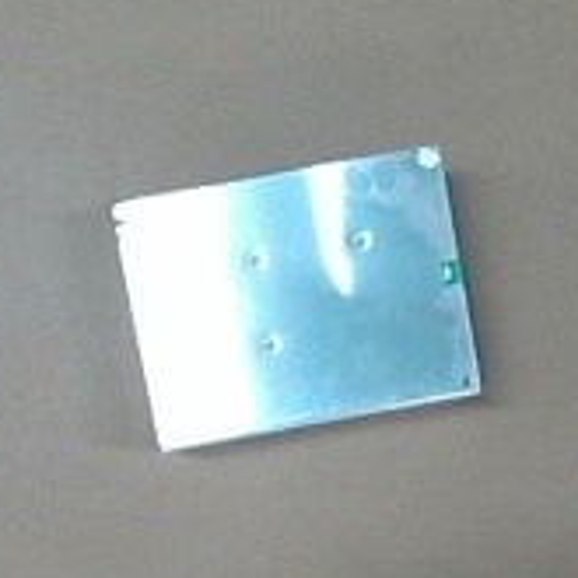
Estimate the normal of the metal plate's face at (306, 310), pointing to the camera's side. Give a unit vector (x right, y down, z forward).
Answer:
x=-0.01, y=-0.04, z=-1.00
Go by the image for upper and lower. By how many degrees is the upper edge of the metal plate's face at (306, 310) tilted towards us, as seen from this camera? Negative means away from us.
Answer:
-2
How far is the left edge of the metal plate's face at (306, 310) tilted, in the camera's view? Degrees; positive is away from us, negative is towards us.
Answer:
0
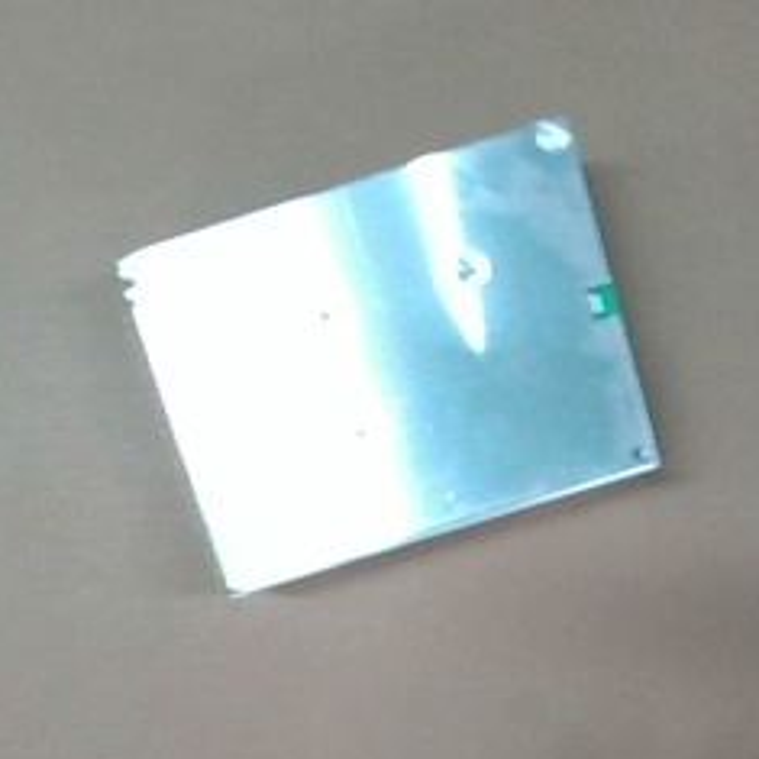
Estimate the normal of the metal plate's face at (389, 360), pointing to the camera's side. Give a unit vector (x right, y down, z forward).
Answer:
x=-0.05, y=-0.05, z=-1.00
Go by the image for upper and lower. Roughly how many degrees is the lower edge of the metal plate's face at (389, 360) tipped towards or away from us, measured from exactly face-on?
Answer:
Towards by 4 deg.
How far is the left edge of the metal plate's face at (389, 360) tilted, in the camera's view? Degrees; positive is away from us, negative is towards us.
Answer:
3
